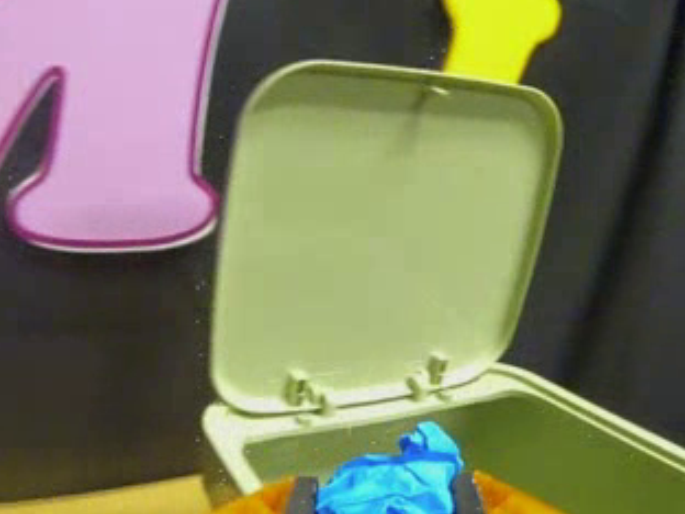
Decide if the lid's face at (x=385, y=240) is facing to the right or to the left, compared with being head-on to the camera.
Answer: Right
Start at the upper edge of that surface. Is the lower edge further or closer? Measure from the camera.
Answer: Further
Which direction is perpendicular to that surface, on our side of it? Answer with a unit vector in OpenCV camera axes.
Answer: x=0.48, y=0.30, z=-0.82
